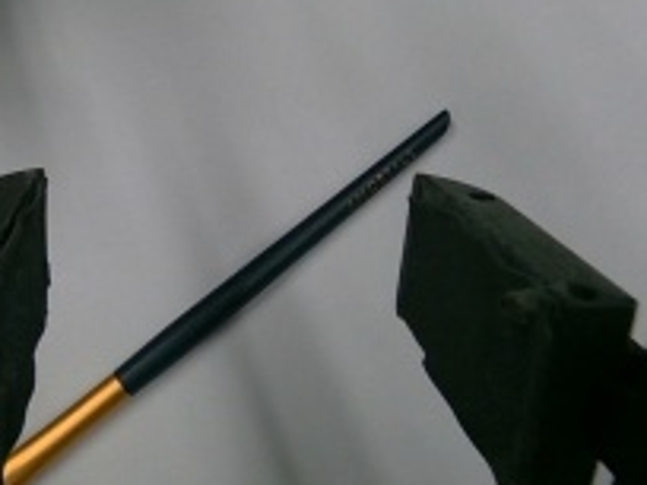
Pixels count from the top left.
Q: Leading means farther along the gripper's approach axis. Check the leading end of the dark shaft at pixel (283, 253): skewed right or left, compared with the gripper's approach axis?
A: Right.
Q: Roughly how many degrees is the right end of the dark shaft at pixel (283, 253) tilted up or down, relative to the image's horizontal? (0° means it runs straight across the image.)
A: 39 degrees up.
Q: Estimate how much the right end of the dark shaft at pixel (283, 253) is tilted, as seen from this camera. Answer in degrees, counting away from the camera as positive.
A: 13
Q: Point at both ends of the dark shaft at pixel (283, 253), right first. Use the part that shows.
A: (449, 116) and (123, 385)
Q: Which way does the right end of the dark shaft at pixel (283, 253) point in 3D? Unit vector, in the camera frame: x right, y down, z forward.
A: [0.73, -0.63, 0.26]
